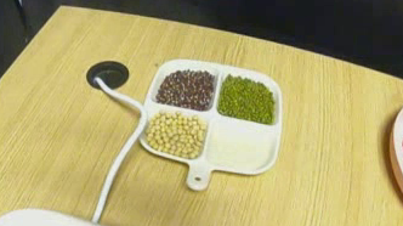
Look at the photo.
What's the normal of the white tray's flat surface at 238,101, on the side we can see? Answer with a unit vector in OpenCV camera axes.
(0.06, -0.64, -0.77)
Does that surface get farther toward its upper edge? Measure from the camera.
Yes.
